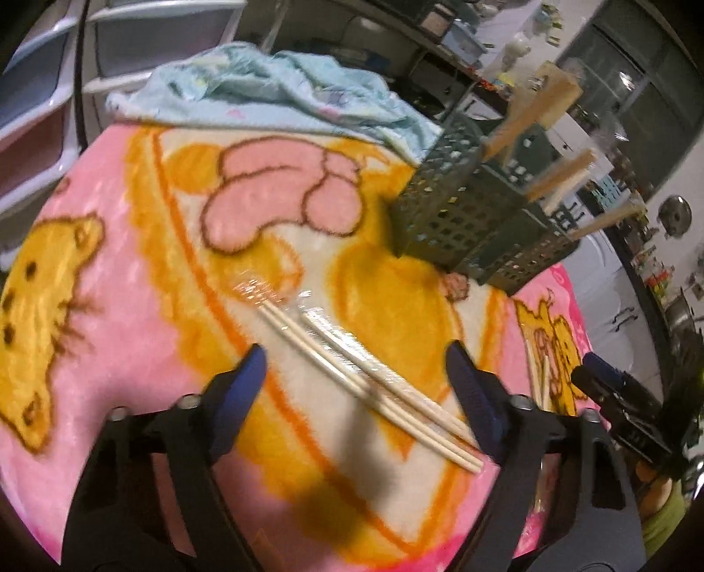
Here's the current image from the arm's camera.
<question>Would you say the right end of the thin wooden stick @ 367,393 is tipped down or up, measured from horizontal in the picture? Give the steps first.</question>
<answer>Ends: right 481,470; left 260,303
Result: Down</answer>
